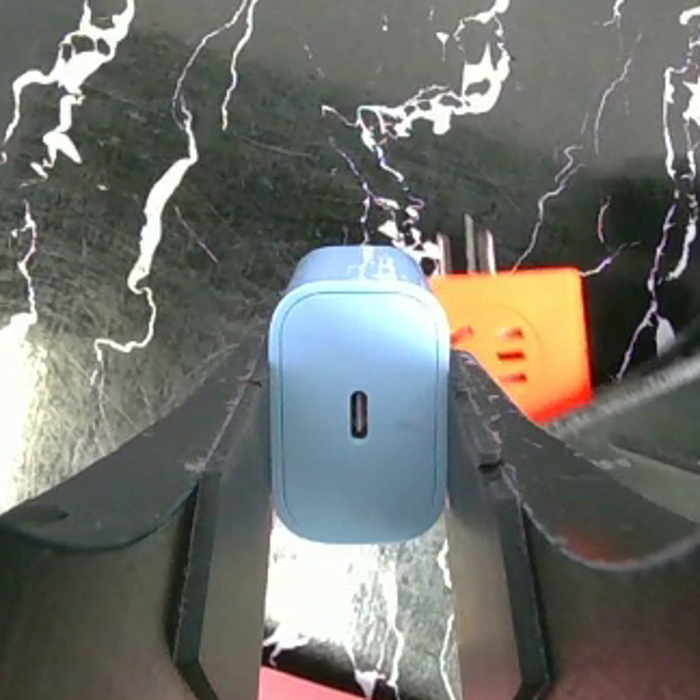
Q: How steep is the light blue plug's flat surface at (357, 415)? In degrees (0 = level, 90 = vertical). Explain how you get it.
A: Normal (right, down, forward): (0.01, 0.27, -0.96)
Up: (0.22, 0.04, -0.97)
Result: 18 degrees
